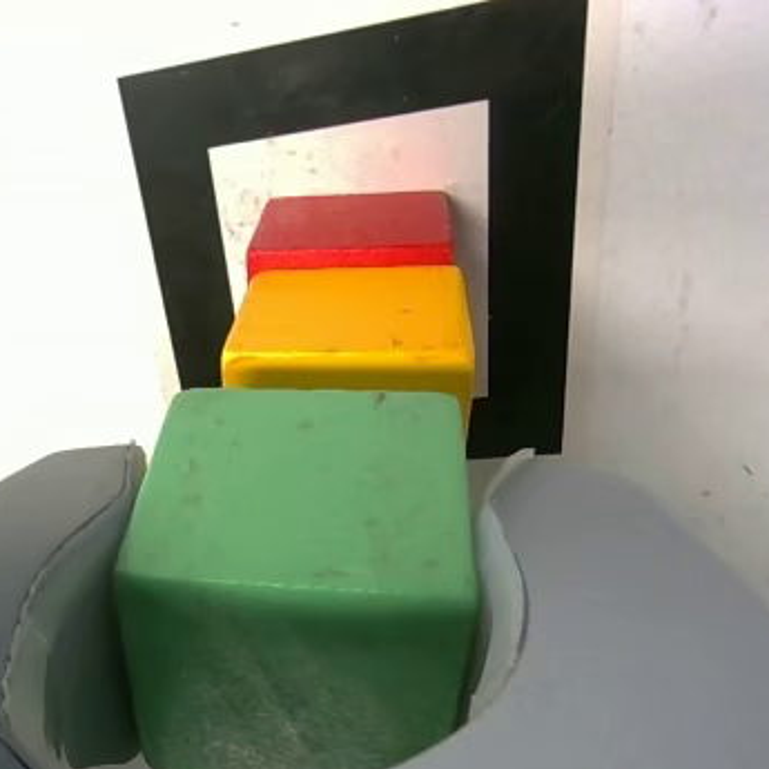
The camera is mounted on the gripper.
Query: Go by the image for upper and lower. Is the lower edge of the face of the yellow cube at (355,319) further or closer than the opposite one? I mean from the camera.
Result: closer
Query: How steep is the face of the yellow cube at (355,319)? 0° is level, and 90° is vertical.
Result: 87°
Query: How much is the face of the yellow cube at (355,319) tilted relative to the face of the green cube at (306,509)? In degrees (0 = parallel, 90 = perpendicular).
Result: 9°
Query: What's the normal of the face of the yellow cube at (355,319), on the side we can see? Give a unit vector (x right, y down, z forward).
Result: x=0.02, y=-0.88, z=-0.48
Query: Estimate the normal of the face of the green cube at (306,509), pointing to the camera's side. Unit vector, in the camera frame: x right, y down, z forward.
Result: x=0.03, y=-0.79, z=-0.61
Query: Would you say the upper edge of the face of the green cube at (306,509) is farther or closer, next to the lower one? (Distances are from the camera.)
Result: farther
